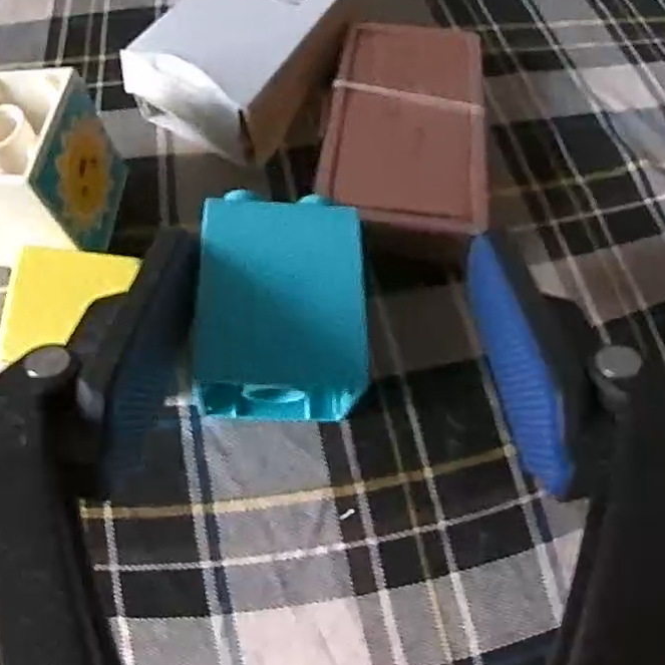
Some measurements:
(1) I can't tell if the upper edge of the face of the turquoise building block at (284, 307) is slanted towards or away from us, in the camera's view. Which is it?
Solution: away from us
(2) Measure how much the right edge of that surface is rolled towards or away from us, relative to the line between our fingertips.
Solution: 4° away from us
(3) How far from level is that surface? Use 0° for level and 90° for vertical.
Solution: 5°
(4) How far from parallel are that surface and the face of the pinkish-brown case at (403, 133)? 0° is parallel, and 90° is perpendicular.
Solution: 6°
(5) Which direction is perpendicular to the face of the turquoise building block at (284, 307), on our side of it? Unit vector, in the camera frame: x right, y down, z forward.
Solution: [0.08, -0.29, -0.95]
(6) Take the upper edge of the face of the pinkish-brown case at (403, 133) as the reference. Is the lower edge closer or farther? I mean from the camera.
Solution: closer
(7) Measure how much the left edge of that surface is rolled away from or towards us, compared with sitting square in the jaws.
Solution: 1° towards us
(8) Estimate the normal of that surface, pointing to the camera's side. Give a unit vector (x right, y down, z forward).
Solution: [0.03, -0.37, -0.93]
